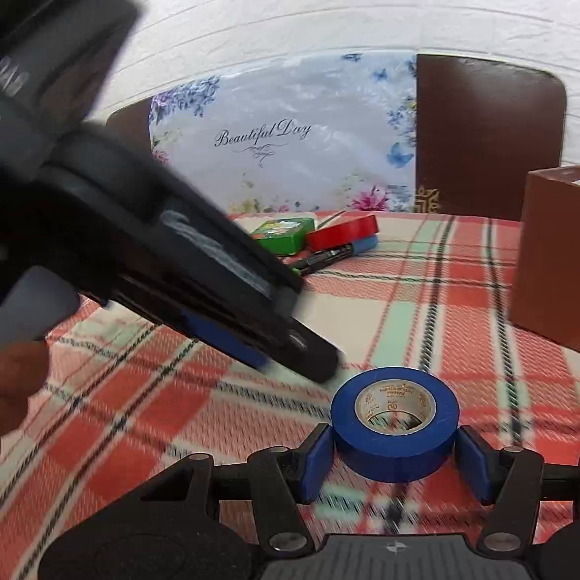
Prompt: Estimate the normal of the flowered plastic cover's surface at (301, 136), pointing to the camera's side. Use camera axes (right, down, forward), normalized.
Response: [-0.38, 0.39, -0.84]

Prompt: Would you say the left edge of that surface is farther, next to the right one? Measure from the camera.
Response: Yes.

